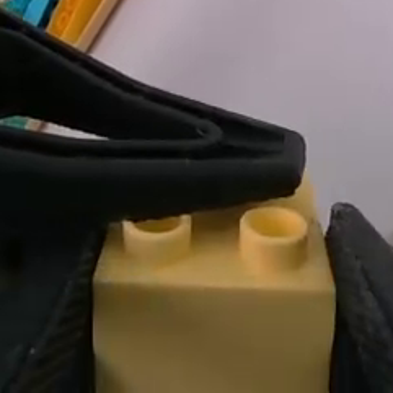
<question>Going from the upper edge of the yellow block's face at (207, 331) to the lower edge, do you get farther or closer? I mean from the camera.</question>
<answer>farther</answer>
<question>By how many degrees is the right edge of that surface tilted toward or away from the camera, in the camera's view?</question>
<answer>away by 1 degree</answer>
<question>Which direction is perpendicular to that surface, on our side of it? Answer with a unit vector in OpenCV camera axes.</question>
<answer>(-0.01, 0.46, -0.89)</answer>
